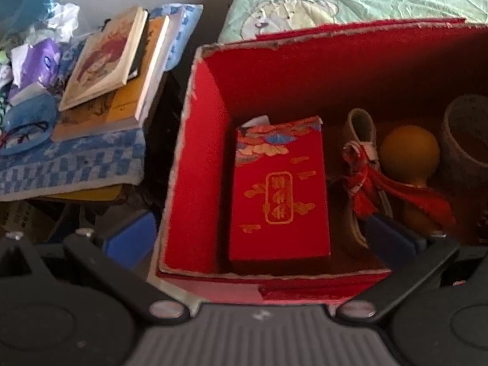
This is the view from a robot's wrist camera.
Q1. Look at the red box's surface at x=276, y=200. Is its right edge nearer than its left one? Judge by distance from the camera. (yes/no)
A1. yes

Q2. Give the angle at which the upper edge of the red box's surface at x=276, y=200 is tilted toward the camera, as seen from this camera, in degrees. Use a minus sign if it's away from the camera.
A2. -23

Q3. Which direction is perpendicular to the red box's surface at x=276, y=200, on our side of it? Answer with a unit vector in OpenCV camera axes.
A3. [-0.27, -0.43, -0.86]

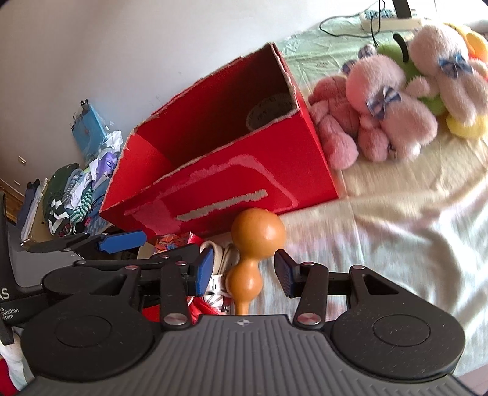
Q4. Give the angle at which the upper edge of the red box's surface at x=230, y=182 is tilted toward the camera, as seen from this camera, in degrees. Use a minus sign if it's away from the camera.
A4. 51

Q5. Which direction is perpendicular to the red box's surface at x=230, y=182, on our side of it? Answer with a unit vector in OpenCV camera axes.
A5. [0.02, 0.81, -0.58]

